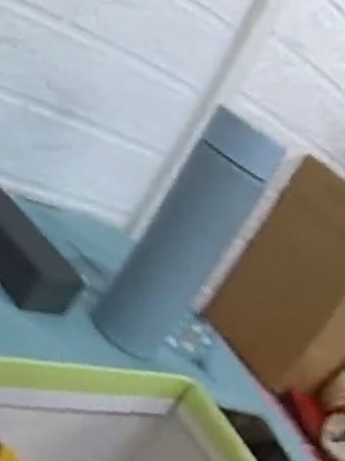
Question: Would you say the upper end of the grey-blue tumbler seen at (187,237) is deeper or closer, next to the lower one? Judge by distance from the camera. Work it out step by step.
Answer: Ends: upper (254,127); lower (116,345)
Axis, lower to upper (right, down, forward): x=0.54, y=-0.81, z=-0.21
Result: Closer

